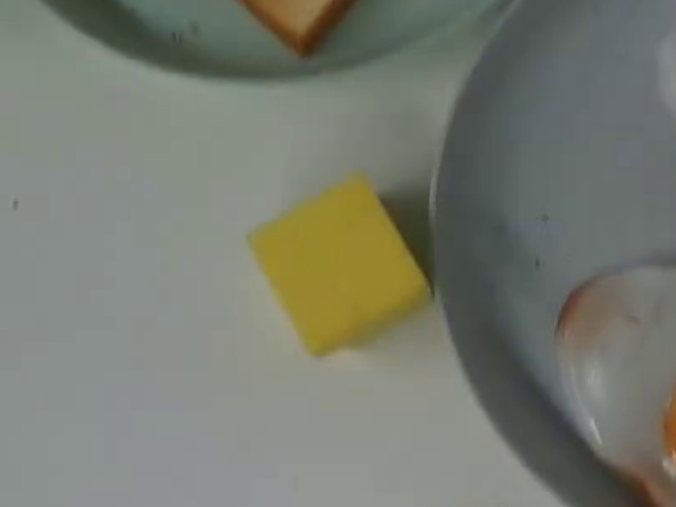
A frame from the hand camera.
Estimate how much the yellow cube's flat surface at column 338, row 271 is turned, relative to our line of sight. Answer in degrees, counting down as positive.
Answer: -8
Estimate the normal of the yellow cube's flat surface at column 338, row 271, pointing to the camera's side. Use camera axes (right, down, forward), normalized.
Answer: (-0.13, -0.15, -0.98)
